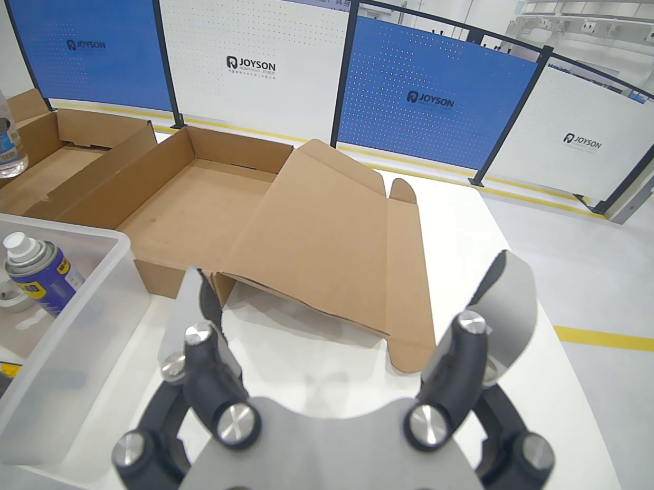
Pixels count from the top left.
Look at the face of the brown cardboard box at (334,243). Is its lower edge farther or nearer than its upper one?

nearer

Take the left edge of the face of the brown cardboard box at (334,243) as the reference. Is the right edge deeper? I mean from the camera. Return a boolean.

true

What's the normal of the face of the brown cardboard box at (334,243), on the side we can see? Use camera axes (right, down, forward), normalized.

[0.40, -0.63, -0.67]

